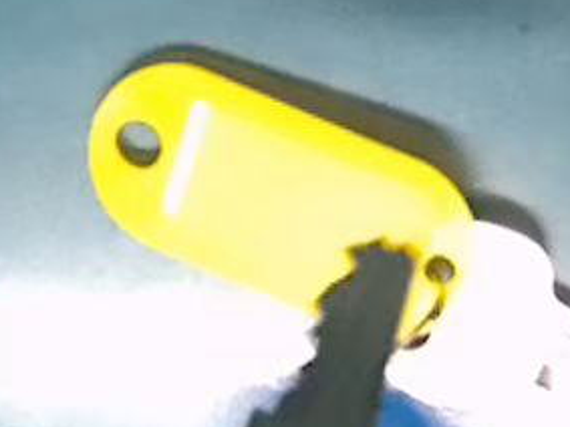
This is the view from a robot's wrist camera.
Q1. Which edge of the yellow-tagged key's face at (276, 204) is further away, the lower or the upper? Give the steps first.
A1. Normal (right, down, forward): [-0.14, 0.38, -0.92]
Result: lower

